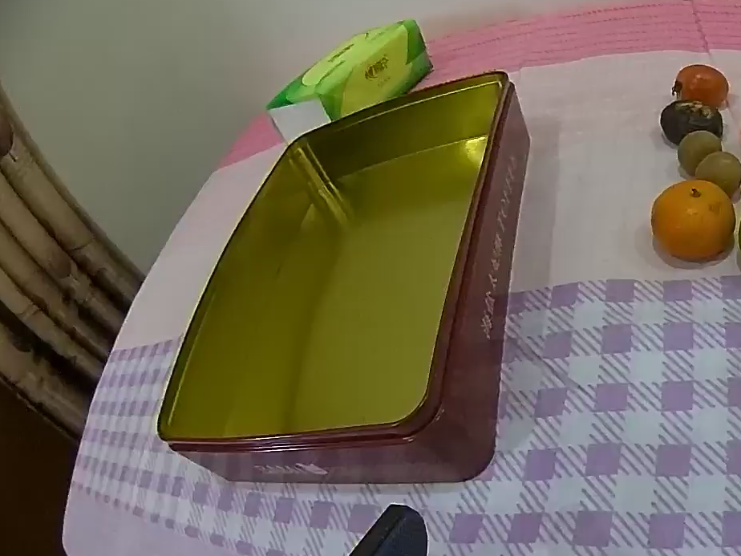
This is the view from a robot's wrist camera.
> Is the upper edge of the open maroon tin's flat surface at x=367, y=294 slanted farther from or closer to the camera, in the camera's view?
Farther
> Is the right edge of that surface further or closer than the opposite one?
Closer
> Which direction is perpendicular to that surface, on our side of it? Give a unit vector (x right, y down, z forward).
[-0.49, -0.62, -0.61]
